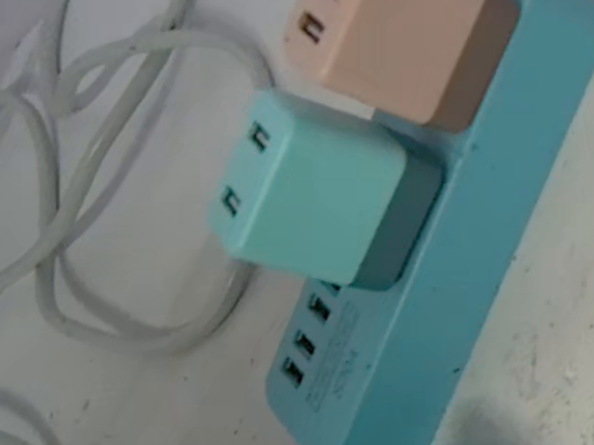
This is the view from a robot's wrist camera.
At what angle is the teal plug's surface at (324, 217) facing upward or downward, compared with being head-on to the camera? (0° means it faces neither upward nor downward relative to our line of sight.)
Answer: Down by 26°
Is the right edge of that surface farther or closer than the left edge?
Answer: Farther
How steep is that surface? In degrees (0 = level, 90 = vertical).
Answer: 85°
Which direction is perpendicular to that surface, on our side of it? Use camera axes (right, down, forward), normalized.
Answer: (0.29, 0.43, -0.86)
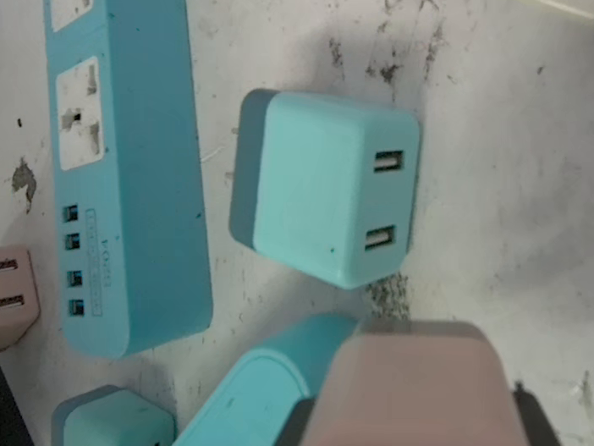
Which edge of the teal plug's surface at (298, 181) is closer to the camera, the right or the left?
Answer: Right
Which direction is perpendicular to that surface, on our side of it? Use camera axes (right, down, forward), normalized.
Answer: (-0.71, 0.13, -0.70)
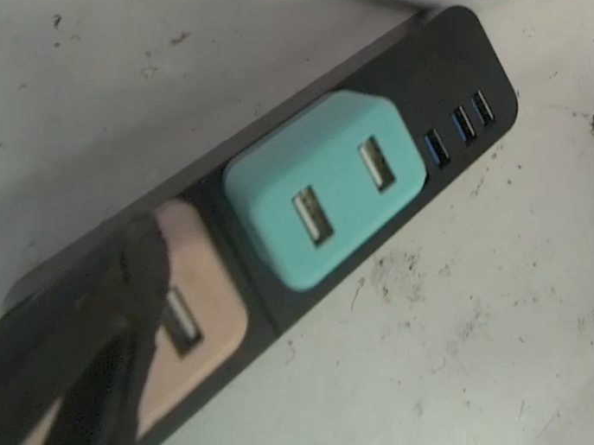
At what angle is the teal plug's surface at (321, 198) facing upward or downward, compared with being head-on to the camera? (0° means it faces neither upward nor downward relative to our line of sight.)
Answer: Down by 10°
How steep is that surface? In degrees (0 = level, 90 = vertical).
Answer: 1°
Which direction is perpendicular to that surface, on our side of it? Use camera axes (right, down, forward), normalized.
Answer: (0.23, 0.19, -0.95)
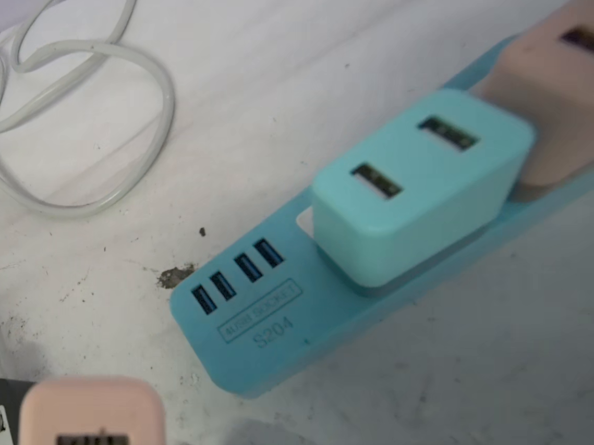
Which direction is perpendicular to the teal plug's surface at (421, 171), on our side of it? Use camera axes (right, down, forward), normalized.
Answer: (-0.11, -0.46, -0.88)
